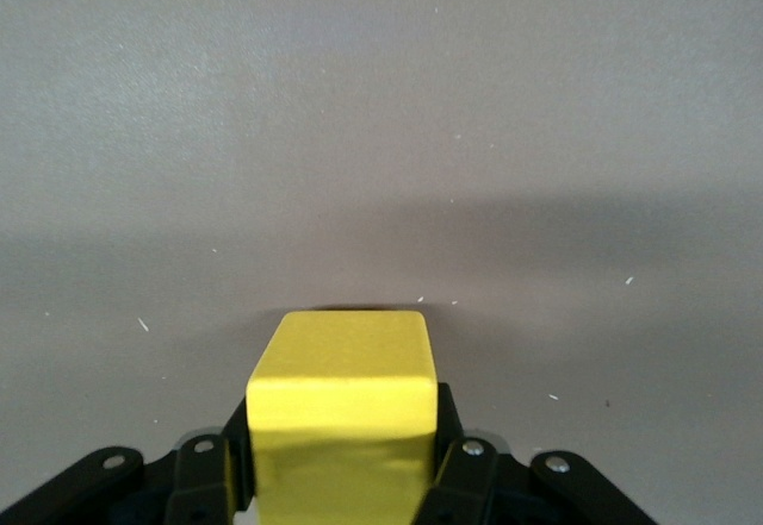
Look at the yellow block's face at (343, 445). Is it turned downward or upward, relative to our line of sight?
Down
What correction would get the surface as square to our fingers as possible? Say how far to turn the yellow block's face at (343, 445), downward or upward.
Turn it up by 3 degrees
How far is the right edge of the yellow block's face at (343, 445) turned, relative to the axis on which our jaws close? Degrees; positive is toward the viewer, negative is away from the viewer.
0
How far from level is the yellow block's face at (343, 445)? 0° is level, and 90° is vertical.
2 degrees
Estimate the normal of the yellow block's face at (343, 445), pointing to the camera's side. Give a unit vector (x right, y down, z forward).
(0.00, 0.21, -0.98)
